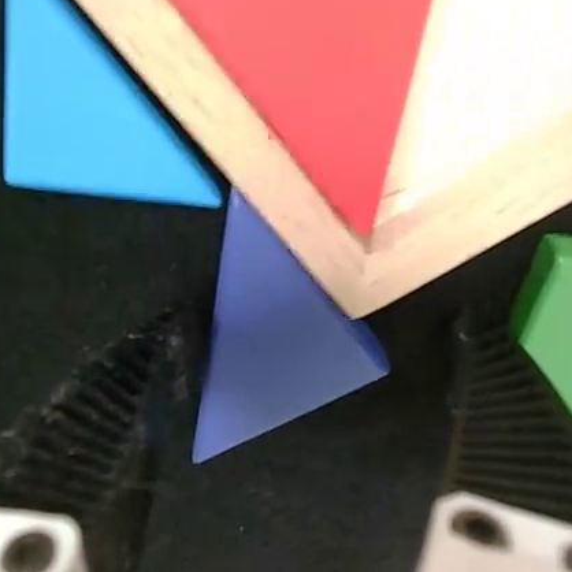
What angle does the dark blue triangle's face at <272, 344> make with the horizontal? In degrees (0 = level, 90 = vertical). 4 degrees
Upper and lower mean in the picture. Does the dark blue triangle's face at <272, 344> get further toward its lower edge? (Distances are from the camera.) yes
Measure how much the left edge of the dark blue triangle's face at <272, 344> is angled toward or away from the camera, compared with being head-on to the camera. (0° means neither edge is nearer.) away by 6 degrees
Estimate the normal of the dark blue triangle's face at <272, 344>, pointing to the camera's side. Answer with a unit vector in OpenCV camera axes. [-0.06, 0.52, -0.85]
